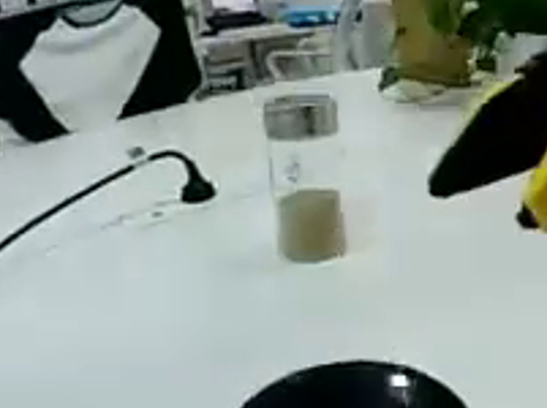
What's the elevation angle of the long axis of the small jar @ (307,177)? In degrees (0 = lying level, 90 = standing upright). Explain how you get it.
Ends: lower (312,262); upper (301,92)
Axis, upper to lower (right, down, forward): [0.09, 0.92, 0.37]
Up: [-0.11, -0.93, -0.36]
Result: 89 degrees
